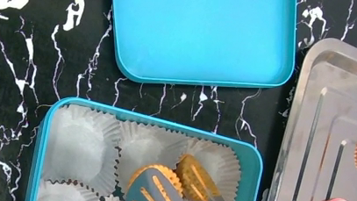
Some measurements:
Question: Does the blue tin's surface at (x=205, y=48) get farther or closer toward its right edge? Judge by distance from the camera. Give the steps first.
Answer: Normal (right, down, forward): [0.47, -0.20, -0.86]
Result: Farther

